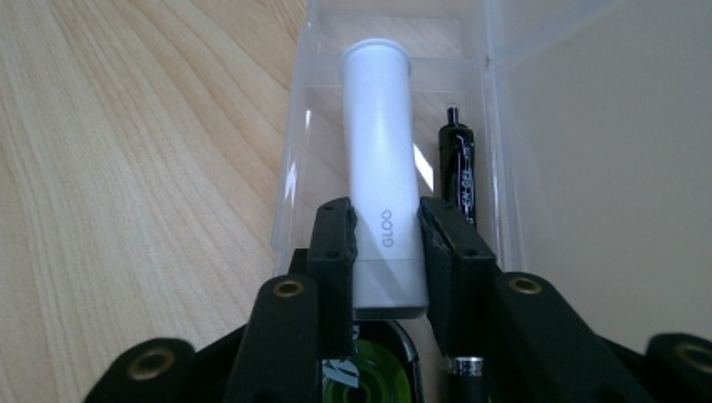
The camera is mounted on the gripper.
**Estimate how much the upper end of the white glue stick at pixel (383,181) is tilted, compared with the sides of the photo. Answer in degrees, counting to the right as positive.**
-4

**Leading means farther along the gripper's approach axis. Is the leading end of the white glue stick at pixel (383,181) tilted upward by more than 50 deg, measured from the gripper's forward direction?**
Yep.

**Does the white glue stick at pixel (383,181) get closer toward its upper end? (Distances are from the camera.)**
Nope.

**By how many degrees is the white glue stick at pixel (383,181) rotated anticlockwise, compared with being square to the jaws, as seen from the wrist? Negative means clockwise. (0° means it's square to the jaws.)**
4

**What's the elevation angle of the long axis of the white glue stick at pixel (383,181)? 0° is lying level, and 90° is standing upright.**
5 deg.

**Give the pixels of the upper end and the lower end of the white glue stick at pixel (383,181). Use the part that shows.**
(373,38) and (393,318)

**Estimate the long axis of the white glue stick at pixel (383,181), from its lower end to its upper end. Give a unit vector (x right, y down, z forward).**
x=-0.05, y=-0.97, z=0.24

